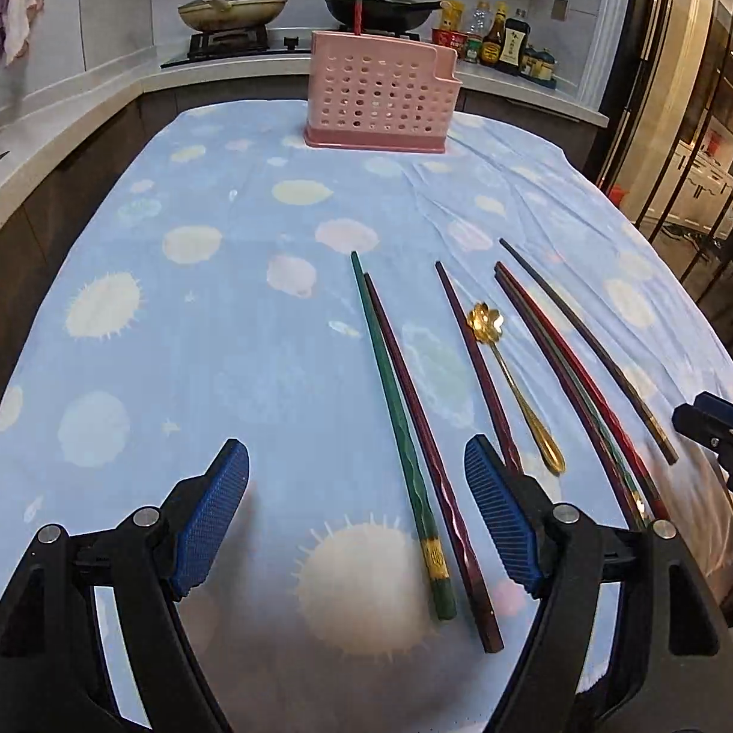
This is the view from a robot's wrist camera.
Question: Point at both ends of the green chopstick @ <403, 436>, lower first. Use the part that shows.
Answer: <448, 619> and <352, 252>

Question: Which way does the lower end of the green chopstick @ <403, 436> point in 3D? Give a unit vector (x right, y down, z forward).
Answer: (0.19, 0.81, -0.55)

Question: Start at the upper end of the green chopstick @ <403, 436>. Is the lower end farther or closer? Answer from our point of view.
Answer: Closer.

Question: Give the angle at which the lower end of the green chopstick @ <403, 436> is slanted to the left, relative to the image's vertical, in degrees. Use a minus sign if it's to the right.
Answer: -15

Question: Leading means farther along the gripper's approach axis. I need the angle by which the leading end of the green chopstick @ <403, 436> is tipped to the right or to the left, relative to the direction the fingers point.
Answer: To the left by 12 deg.

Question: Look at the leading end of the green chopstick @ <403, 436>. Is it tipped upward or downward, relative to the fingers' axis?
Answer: Upward.

